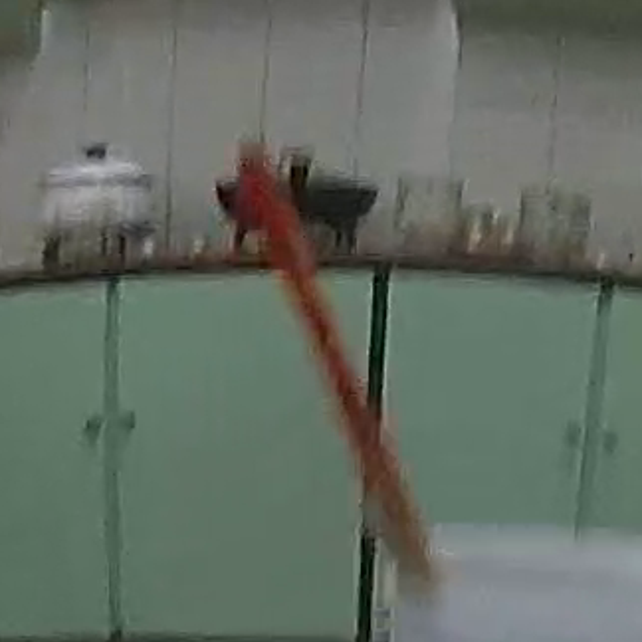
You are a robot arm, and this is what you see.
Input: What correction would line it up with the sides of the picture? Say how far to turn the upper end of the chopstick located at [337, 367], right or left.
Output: turn it 23° right
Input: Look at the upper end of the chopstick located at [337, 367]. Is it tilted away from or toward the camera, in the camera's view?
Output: toward the camera
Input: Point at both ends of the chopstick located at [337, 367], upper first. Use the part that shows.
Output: [242, 145] and [428, 595]
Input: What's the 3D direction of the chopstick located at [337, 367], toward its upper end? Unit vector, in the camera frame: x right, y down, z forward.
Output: [-0.36, -0.92, -0.15]
